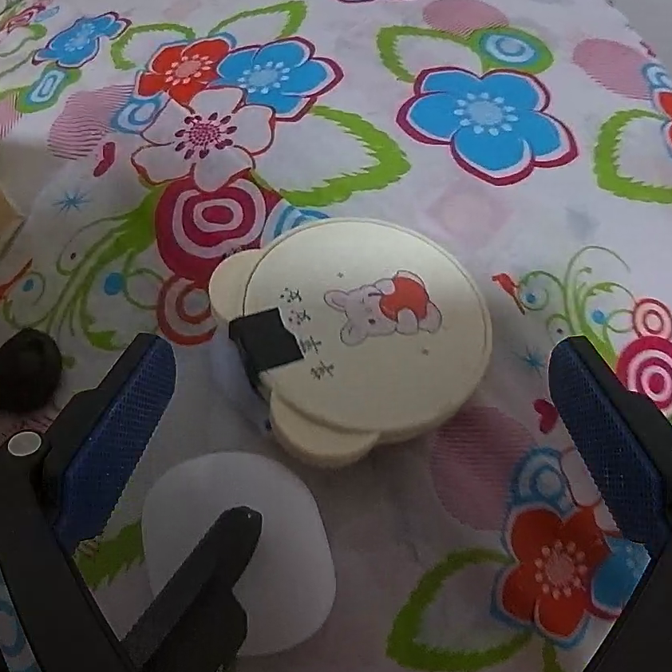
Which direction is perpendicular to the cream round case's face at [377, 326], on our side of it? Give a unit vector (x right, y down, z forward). (0.12, -0.50, -0.86)
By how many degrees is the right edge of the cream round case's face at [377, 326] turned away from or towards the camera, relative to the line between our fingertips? 9° away from the camera
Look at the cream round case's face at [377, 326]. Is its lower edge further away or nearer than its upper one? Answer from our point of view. nearer
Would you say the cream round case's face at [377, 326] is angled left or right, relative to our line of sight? right
